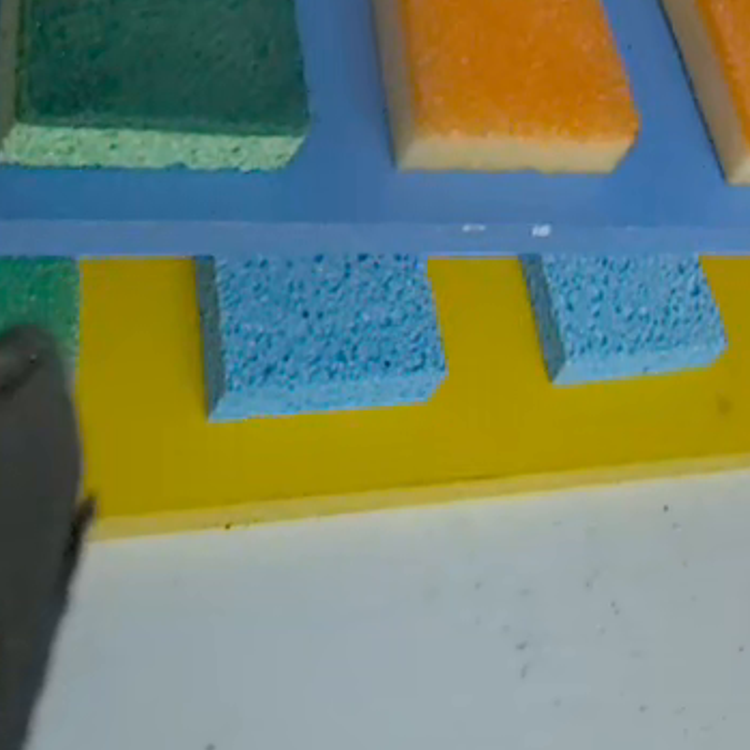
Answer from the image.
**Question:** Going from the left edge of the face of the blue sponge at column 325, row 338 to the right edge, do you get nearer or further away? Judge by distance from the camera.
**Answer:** further away

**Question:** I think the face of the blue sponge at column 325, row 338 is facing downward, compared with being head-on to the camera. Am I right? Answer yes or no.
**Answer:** no

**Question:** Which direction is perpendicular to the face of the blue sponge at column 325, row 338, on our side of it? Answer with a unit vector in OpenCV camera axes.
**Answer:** [0.39, -0.46, -0.80]

